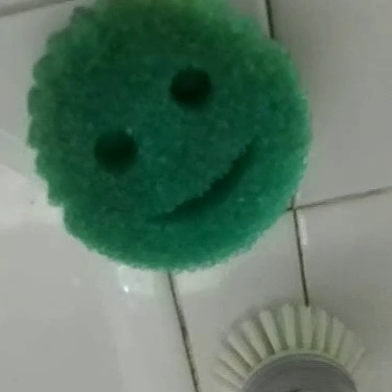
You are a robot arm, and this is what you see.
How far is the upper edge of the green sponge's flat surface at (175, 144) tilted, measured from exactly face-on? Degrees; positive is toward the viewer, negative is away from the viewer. 15
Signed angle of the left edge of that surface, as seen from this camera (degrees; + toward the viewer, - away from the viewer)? 5
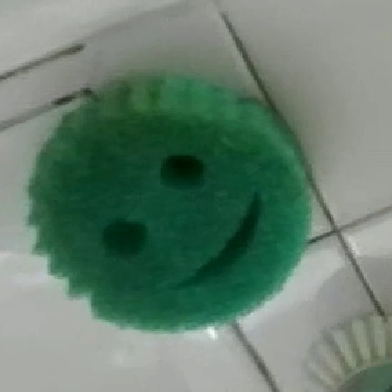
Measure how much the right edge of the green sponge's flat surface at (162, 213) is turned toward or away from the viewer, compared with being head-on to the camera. 3° toward.
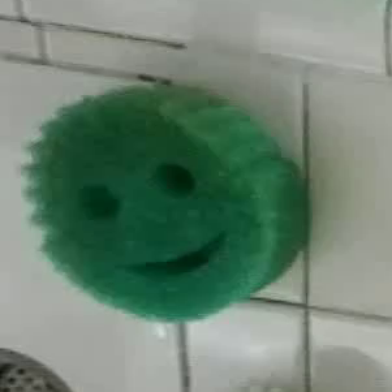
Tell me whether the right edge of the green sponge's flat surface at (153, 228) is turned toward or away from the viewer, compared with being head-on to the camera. Toward.
